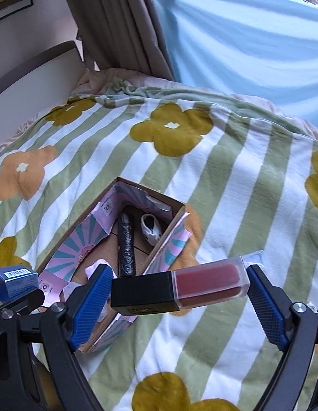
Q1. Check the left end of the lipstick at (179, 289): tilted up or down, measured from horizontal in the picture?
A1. Down

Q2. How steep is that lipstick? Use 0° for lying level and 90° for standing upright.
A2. 2 degrees

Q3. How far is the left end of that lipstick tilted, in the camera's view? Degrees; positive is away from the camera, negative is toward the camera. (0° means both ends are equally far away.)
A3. 5

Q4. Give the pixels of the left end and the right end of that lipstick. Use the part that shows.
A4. (109, 299) and (247, 273)

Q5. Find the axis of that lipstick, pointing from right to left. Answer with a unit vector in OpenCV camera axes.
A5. [-0.97, 0.21, 0.10]

